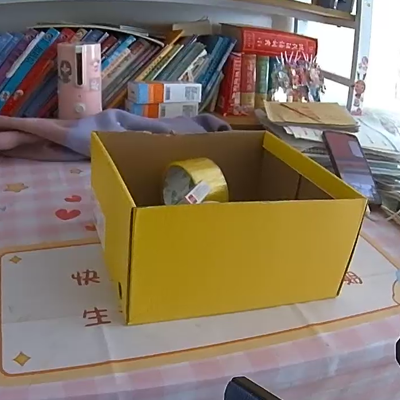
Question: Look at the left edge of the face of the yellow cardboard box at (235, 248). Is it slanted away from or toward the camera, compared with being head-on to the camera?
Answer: toward the camera

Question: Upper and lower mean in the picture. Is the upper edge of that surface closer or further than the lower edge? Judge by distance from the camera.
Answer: closer

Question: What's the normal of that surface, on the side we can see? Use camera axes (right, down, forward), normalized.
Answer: x=0.35, y=0.43, z=-0.83

